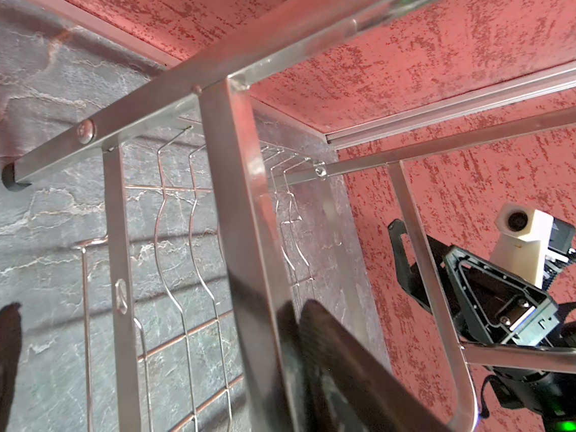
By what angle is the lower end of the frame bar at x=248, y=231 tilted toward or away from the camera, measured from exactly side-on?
2 degrees toward
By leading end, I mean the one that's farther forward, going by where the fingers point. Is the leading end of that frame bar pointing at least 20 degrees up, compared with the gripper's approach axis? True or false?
true
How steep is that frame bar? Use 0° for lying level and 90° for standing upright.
1 degree
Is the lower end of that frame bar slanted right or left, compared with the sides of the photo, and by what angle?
10 degrees right
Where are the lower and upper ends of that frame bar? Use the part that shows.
x=285, y=431 and x=221, y=80
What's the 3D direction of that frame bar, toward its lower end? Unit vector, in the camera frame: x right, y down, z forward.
x=0.18, y=0.98, z=-0.05
